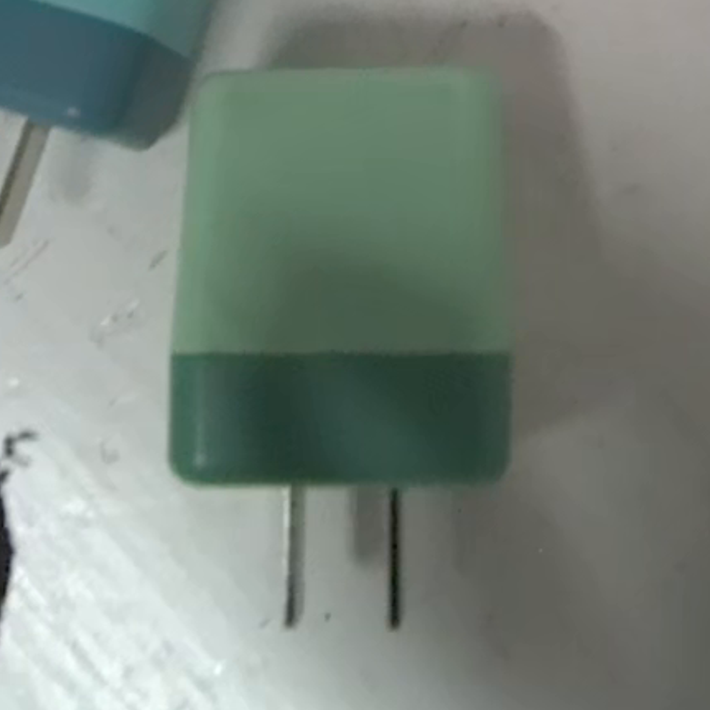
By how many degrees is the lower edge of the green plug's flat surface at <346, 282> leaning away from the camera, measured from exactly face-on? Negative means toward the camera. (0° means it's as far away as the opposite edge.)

0

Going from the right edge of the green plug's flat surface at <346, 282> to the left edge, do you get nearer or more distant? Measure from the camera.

more distant

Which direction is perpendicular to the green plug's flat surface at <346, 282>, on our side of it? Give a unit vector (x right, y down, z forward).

(-0.13, 0.05, -0.99)

